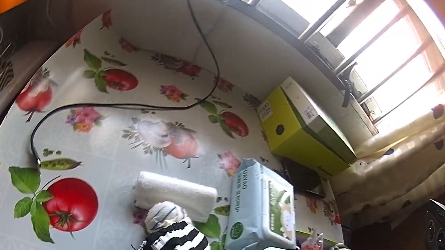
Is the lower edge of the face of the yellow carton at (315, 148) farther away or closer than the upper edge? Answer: farther away
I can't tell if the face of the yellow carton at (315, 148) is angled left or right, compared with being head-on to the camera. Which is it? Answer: right
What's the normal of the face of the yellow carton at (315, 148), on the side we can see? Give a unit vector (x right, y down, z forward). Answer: (0.13, 0.71, -0.69)
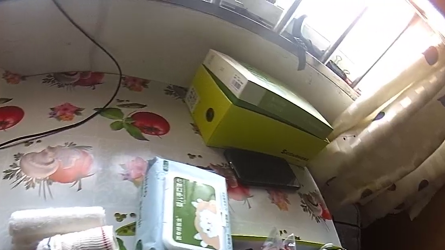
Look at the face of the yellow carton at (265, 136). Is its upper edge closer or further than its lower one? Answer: closer
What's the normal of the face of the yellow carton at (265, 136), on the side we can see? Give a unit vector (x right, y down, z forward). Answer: (0.32, 0.65, -0.69)
